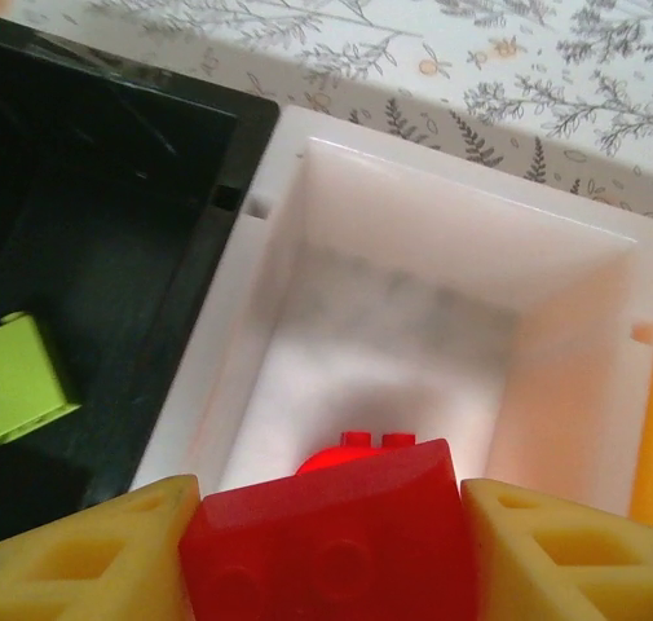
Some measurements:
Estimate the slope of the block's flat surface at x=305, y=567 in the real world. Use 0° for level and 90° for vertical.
8 degrees
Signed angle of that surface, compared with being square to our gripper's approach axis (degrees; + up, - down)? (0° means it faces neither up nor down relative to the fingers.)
32
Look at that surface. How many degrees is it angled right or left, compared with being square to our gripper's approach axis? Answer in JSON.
{"direction": "right", "degrees": 7}
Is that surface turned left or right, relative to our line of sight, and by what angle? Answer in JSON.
{"direction": "right", "degrees": 4}
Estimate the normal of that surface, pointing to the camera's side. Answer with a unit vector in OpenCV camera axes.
(0.10, -0.12, -0.99)
